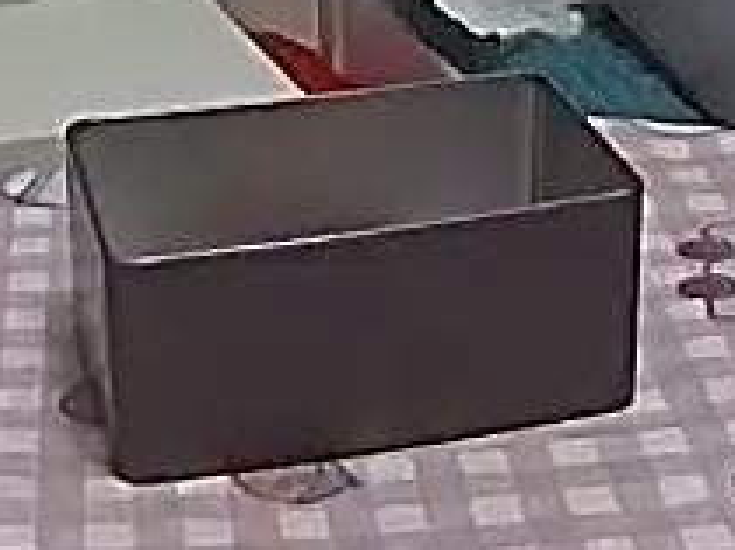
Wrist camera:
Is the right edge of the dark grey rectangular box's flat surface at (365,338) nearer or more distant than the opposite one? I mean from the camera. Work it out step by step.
Normal (right, down, forward): x=0.25, y=0.44, z=-0.86
Result: more distant
